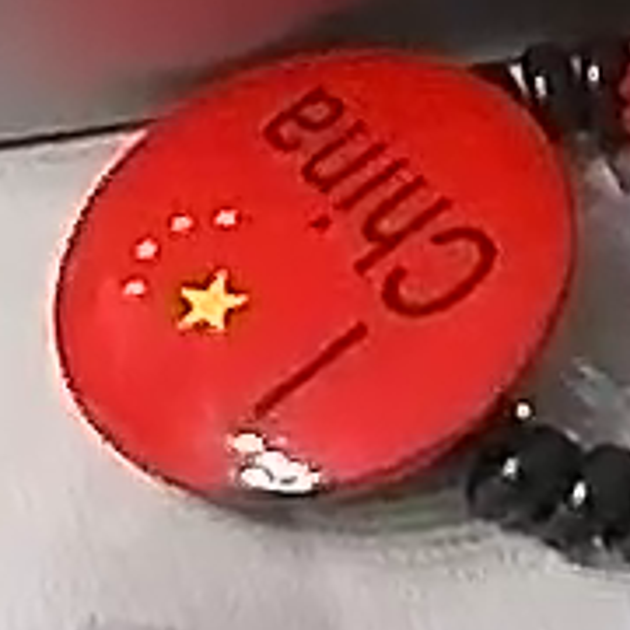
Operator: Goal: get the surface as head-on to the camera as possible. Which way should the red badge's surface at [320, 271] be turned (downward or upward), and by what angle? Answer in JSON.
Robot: {"turn": "down", "degrees": 33}
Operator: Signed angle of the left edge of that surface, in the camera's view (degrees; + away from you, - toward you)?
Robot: 19
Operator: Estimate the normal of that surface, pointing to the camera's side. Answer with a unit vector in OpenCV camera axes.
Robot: x=-0.28, y=-0.51, z=-0.81
